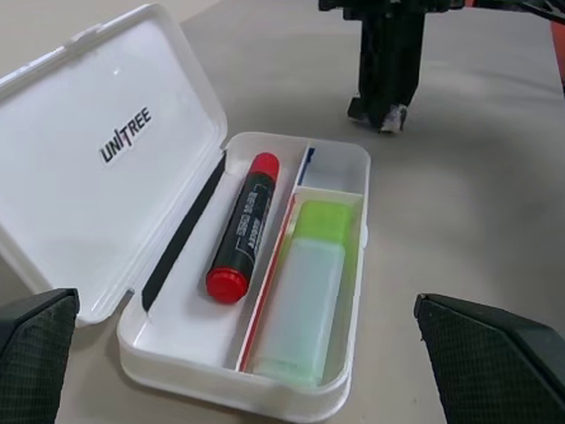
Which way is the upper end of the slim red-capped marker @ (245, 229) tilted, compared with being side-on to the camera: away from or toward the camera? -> away
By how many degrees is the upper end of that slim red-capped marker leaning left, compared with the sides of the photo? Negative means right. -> -17
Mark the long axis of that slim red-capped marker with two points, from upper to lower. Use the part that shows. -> (269, 153) and (222, 303)
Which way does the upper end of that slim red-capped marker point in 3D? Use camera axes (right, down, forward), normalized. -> (0.12, -0.54, 0.84)
